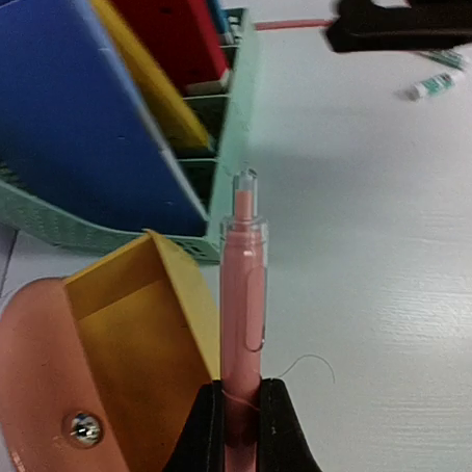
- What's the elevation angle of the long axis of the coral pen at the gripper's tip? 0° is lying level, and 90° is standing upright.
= 23°
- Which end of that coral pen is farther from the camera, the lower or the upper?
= lower
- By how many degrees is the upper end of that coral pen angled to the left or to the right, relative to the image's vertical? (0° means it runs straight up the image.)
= 2° right
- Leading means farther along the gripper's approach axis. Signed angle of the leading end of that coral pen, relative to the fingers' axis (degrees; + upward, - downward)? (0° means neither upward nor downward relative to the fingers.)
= 68
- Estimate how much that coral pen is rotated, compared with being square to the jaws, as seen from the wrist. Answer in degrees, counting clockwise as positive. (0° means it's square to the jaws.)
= 2
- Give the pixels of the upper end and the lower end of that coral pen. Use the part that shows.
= (246,169) and (237,471)
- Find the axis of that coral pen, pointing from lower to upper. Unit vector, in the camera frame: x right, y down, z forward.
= x=0.03, y=-0.99, z=-0.11
